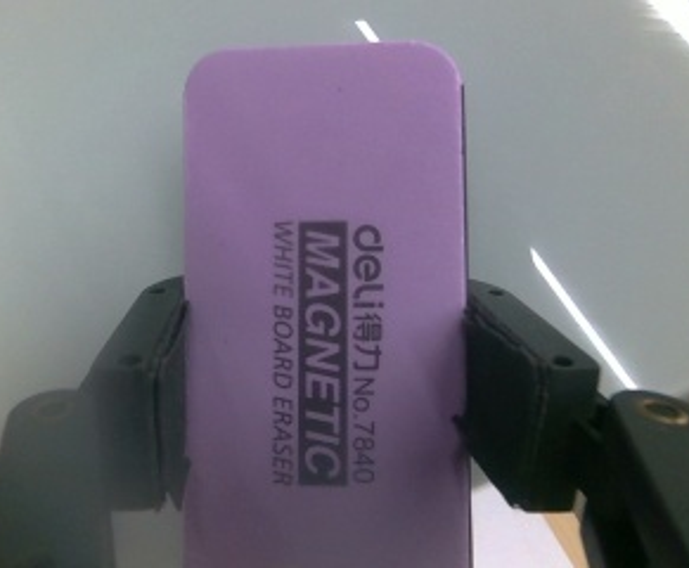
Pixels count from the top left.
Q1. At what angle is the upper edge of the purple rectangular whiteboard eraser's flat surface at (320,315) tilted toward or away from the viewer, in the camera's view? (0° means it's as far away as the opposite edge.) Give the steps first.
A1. Normal (right, down, forward): x=0.07, y=-0.05, z=-1.00
Result: 0°

